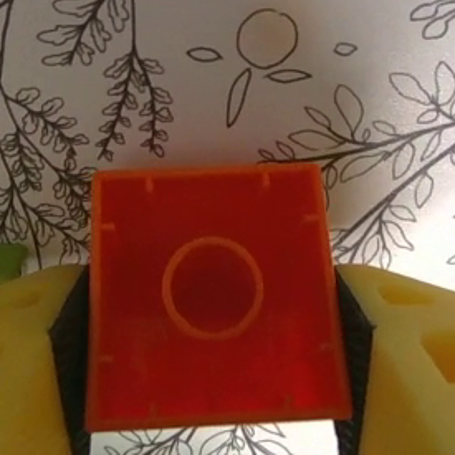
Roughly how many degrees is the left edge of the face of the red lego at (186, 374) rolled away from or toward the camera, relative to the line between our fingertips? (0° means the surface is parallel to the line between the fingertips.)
4° toward the camera.
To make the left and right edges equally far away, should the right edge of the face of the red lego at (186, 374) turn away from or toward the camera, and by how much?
Turn it 2° toward the camera.
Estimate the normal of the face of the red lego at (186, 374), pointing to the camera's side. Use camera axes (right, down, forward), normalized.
x=0.09, y=-0.04, z=-1.00
